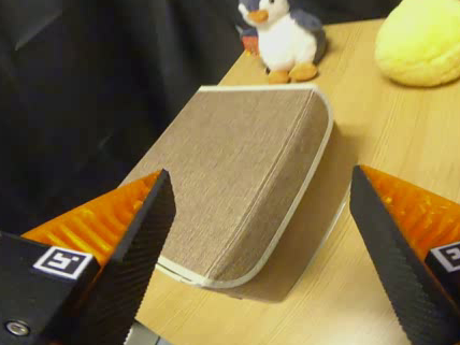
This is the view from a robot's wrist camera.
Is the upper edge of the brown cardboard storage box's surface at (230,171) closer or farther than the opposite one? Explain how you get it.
Normal (right, down, forward): [-0.49, -0.49, -0.72]
Result: farther
